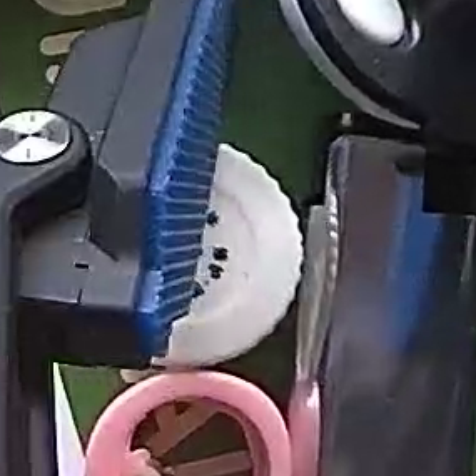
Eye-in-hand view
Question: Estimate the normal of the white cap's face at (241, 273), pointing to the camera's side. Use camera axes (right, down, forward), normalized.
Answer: (0.12, -0.03, -0.99)

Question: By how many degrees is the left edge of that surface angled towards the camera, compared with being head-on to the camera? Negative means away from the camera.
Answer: 7

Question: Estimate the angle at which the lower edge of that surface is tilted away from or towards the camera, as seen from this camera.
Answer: 0 degrees

